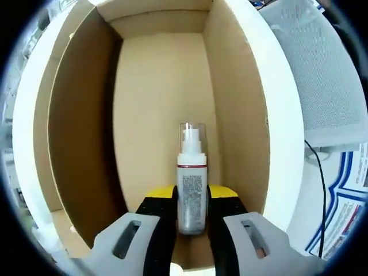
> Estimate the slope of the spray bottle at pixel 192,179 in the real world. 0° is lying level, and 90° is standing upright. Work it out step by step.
Ends: lower 192,234; upper 192,123
Axis, upper to lower (right, down, forward): (-0.02, 0.95, -0.32)
Up: (0.10, 0.01, -0.99)
Result: 19°
